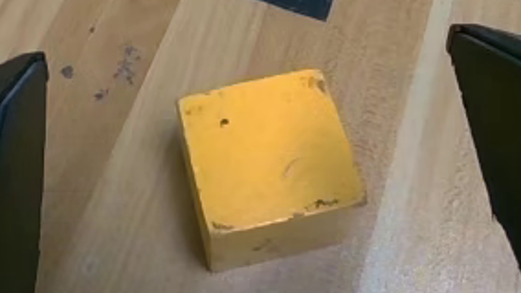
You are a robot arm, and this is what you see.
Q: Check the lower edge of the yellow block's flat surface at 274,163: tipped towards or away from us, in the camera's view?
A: Towards us.
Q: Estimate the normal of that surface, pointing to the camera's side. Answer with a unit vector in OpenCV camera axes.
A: (0.07, -0.35, -0.93)
